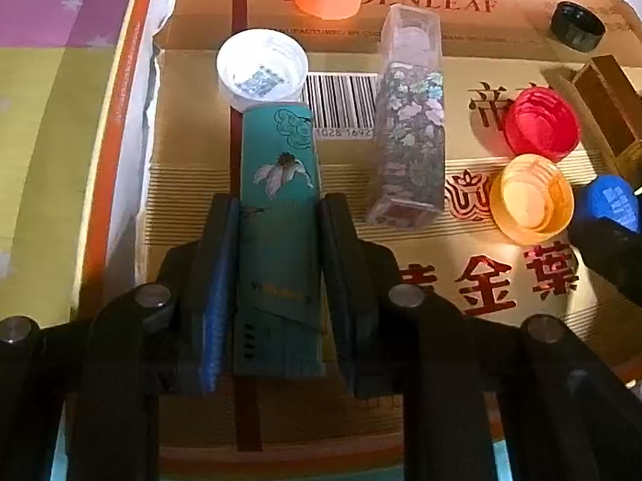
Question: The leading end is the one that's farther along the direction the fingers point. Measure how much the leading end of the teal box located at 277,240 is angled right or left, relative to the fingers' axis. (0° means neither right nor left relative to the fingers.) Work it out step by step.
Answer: Ends: upper 280,103; lower 274,376
Axis, lower to upper (right, down, forward): (-0.03, -0.93, 0.37)
Fingers: (-0.09, -0.56, 0.82)
Result: right by 1°

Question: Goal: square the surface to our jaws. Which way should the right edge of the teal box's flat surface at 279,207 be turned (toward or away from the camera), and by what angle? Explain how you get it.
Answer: Normal (right, down, forward): (0.02, -0.41, -0.91)
Line between the fingertips: (1.00, -0.01, 0.10)
Result: turn it away from the camera by 4°

